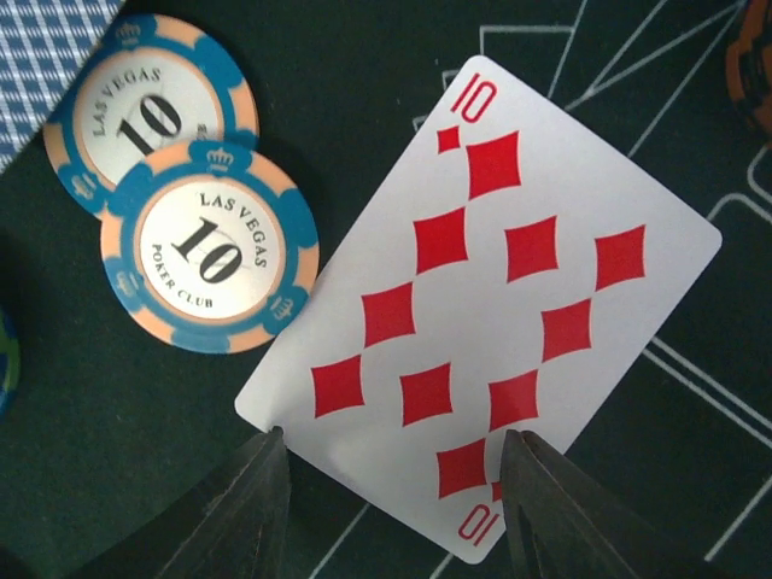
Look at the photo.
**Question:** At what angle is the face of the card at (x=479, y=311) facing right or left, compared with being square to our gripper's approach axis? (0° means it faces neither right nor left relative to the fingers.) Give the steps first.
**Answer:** Normal (right, down, forward): [0.02, 0.09, -1.00]
Fingers: [0.01, -0.43, 0.90]
Result: Right by 2 degrees

